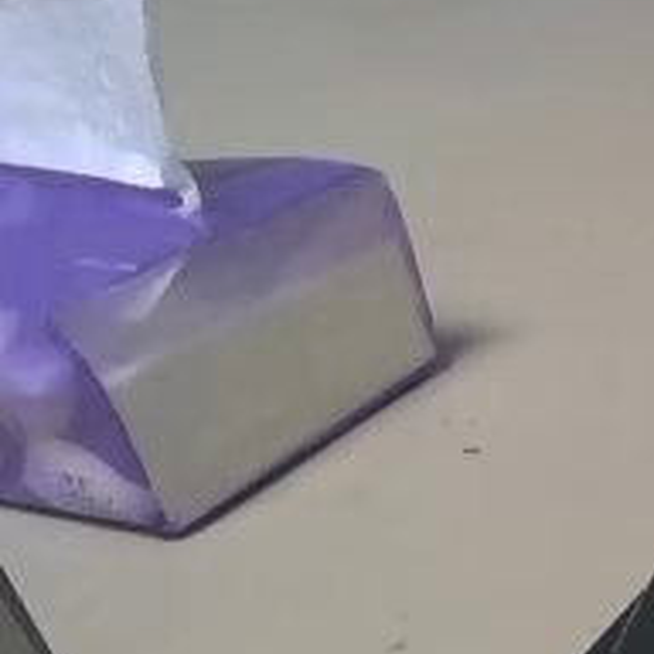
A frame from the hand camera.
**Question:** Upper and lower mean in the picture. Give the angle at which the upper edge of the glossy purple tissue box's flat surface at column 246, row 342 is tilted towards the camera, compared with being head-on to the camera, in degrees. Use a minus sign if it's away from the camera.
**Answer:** 2

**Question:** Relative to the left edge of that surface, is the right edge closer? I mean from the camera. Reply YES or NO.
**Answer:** NO

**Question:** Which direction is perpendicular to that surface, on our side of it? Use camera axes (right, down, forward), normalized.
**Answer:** (0.67, 0.02, -0.74)

